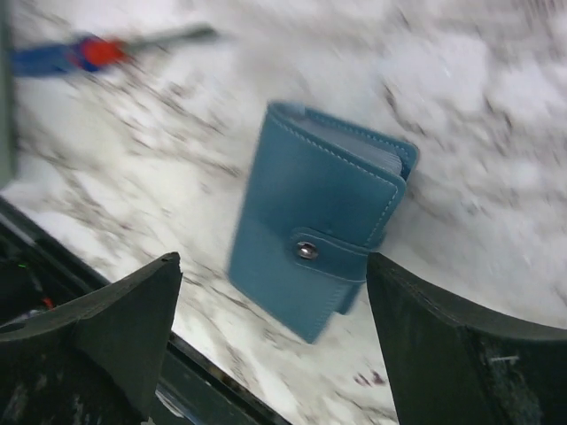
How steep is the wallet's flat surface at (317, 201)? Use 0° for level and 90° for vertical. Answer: 3 degrees
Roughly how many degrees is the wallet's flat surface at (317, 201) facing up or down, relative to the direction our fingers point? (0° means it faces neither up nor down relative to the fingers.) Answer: 27 degrees up
